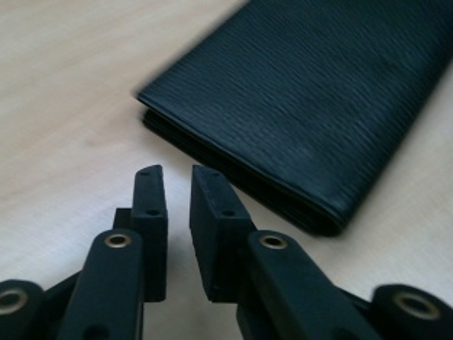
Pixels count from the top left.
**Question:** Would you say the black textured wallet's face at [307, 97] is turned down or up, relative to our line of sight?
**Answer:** up

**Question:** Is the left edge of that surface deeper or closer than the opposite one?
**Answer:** closer

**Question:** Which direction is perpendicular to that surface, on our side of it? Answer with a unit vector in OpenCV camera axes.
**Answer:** (0.15, -0.51, -0.85)

